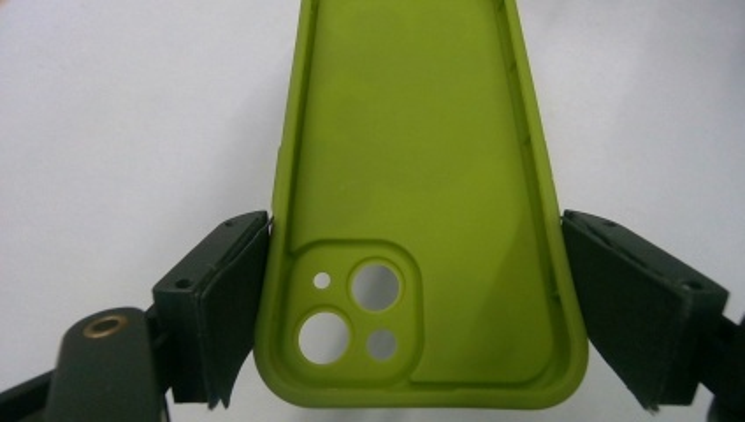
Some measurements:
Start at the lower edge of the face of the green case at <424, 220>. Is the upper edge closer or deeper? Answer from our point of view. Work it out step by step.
Normal (right, down, forward): (0.00, -0.40, -0.92)
Result: deeper

